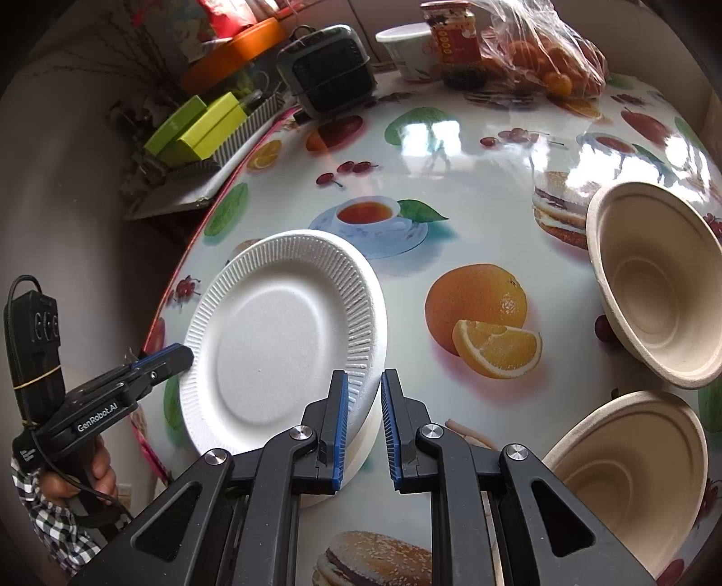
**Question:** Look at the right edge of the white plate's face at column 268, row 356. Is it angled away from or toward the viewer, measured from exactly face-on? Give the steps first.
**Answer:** Normal (right, down, forward): [-0.37, -0.40, -0.84]
Result: Toward the viewer

